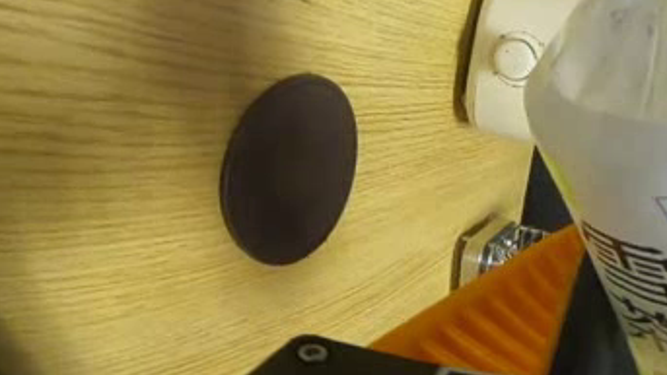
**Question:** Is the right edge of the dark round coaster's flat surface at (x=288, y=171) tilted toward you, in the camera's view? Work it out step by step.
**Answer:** Normal (right, down, forward): (0.79, 0.27, -0.56)
Result: no

